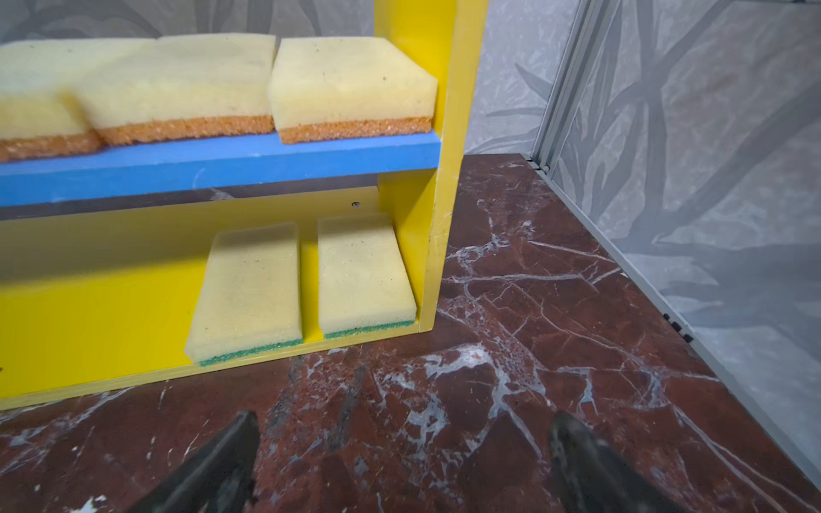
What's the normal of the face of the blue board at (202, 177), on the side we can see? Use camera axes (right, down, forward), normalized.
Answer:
(0.25, 0.62, -0.75)
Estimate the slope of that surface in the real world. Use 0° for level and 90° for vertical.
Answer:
87°
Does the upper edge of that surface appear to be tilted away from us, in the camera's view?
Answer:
nope
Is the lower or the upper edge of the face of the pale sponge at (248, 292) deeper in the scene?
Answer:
the upper edge
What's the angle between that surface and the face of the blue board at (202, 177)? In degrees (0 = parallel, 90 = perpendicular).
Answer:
87°
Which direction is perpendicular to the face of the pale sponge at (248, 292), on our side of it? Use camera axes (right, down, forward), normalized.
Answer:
(0.08, -0.74, -0.66)
